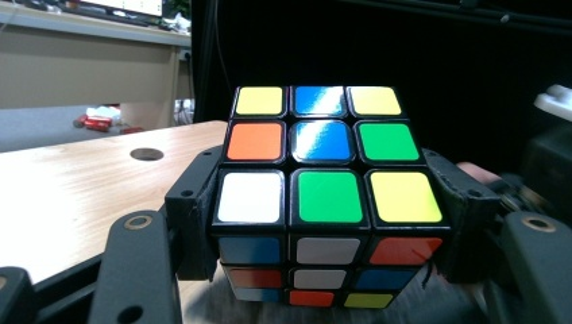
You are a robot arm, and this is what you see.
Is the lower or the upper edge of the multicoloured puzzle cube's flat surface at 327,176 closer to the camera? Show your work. Normal (right, down, forward): [-0.01, -0.62, -0.79]
Result: lower
